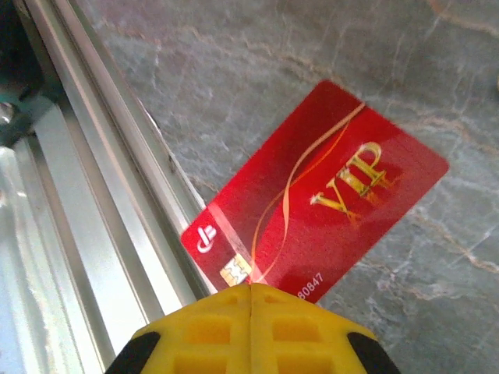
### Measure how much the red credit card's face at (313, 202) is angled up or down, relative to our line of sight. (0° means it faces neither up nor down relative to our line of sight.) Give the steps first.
Normal (right, down, forward): [-0.38, -0.20, -0.90]
Result: 9° up

